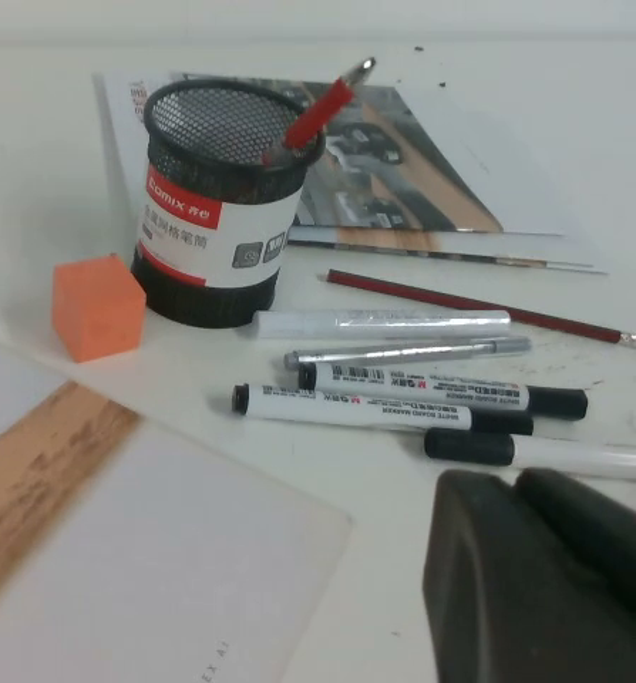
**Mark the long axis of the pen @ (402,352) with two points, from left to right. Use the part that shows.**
(283,360) and (530,344)

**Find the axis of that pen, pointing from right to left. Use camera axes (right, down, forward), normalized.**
(-0.88, 0.05, -0.47)

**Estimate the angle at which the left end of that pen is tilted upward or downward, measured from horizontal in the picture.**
downward by 4°

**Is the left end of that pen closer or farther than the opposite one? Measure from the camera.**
closer

